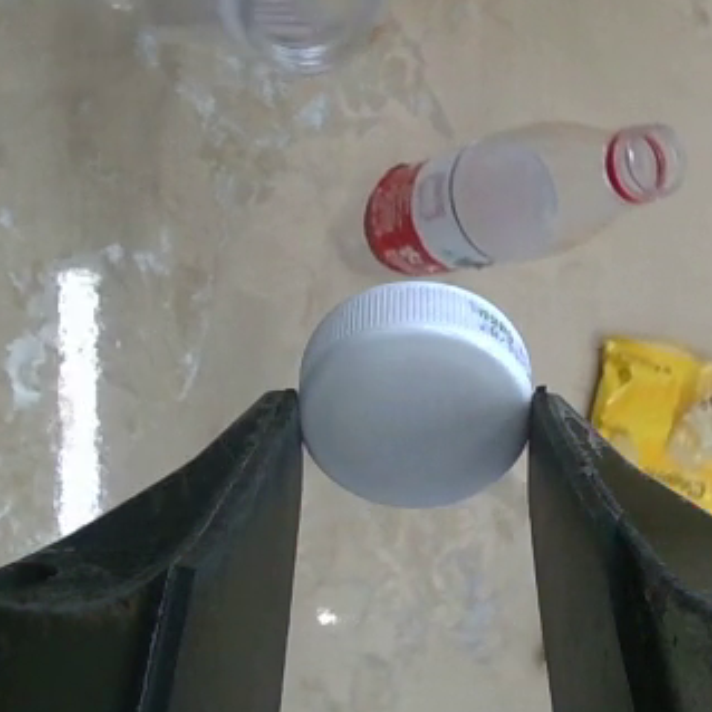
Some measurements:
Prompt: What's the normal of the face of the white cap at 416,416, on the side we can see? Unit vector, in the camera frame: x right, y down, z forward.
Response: [-0.07, 0.49, -0.87]

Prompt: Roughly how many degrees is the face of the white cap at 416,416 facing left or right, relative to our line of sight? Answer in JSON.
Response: {"direction": "none", "degrees": 0}

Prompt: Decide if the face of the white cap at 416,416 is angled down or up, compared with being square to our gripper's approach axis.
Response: Up

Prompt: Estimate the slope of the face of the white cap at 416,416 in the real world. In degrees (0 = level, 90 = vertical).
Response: 43 degrees

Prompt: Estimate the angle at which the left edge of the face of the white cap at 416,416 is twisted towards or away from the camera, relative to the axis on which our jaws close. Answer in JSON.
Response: {"direction": "none", "degrees": 0}

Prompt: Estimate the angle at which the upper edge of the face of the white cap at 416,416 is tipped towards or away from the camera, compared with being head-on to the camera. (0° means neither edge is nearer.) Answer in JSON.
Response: {"direction": "towards", "degrees": 33}

